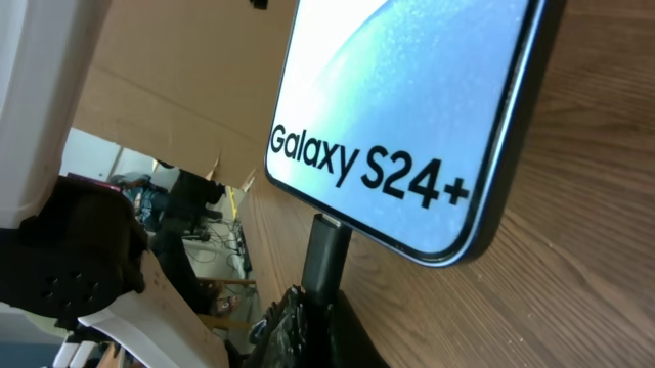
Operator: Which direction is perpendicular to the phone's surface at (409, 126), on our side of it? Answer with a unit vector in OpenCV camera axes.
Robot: x=-0.76, y=-0.14, z=-0.64
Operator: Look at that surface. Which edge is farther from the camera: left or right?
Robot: The left edge.
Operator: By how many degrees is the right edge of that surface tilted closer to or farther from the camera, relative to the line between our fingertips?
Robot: 50° closer to the camera.
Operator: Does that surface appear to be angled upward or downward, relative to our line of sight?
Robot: Upward.
